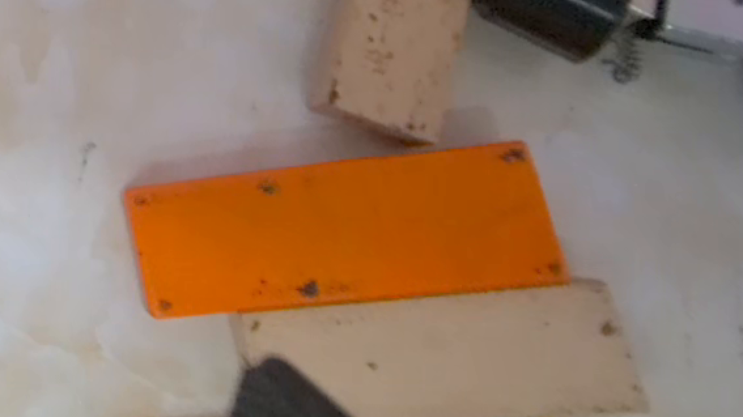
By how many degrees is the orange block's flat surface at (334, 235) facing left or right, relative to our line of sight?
16° right
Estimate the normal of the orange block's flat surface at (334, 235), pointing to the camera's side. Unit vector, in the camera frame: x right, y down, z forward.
x=0.30, y=-0.04, z=-0.95
